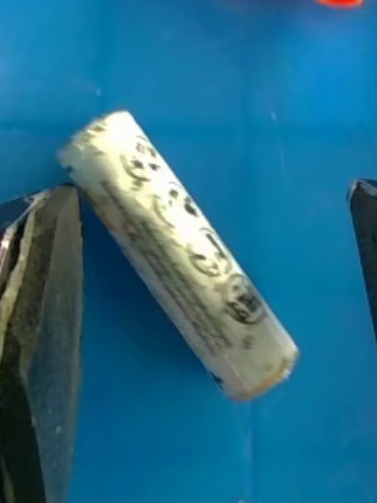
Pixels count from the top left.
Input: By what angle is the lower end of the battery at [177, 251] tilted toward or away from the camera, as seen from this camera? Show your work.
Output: Ends: lower [272, 387]; upper [89, 124]
Axis, upper to lower (right, down, forward): [0.57, 0.82, 0.09]
Result: 5° away from the camera
